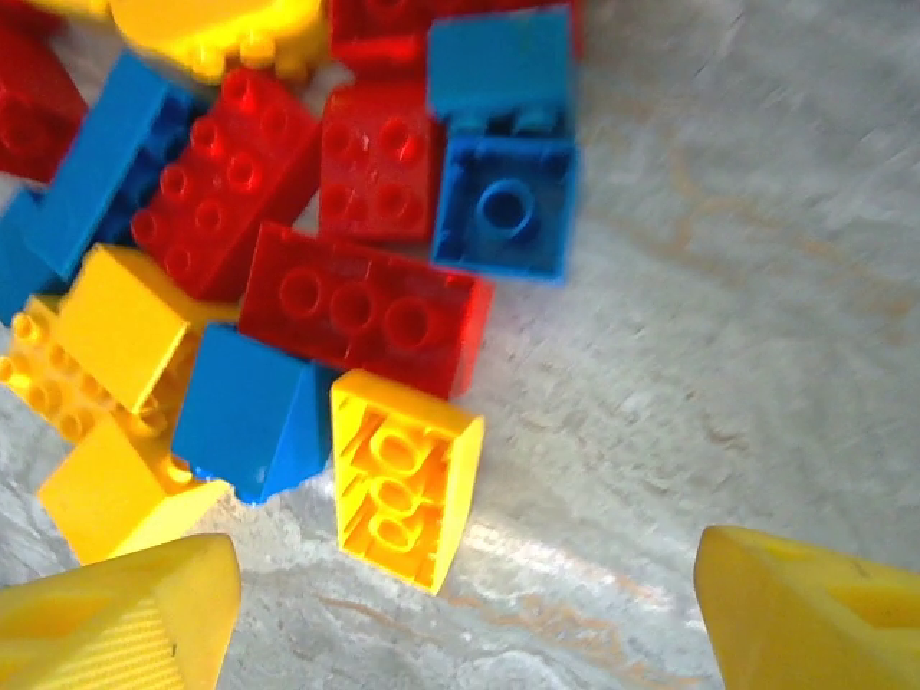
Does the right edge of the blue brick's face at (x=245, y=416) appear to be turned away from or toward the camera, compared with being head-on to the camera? Toward
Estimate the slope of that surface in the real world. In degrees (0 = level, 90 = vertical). 2°
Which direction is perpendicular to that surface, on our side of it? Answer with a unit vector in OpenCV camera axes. [-0.25, 0.04, -0.97]
